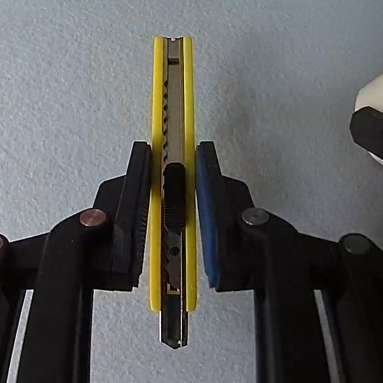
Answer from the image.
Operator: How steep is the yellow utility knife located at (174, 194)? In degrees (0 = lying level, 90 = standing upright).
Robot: 2 degrees.
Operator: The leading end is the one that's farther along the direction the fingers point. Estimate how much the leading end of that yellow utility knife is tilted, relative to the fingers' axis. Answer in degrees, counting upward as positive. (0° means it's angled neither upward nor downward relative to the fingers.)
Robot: 42
